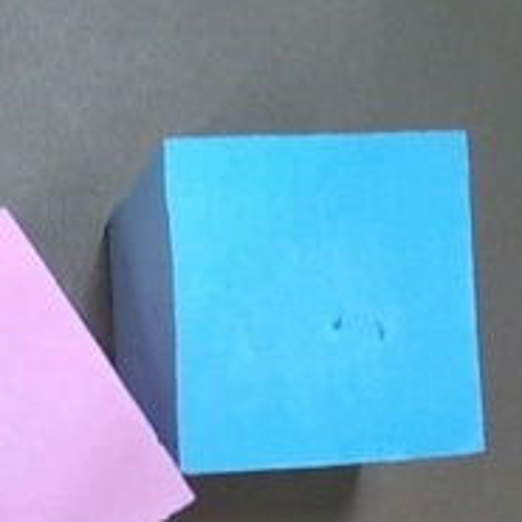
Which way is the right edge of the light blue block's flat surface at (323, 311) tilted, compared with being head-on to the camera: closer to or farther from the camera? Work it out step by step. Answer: Normal (right, down, forward): [0.27, -0.18, -0.95]
Result: farther
